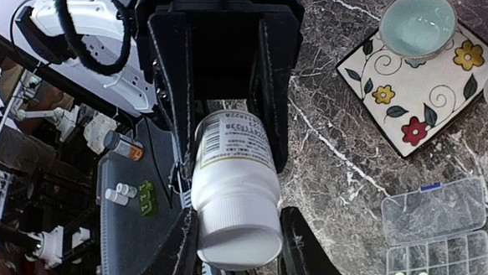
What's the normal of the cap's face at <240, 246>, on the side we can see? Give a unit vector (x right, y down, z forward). [0.05, 0.51, -0.86]
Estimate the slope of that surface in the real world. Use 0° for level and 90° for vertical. 66 deg.
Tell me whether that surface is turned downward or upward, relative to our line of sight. Downward.
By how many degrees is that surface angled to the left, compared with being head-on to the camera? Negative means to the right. -3
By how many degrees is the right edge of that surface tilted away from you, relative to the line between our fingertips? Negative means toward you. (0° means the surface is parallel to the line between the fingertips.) 2
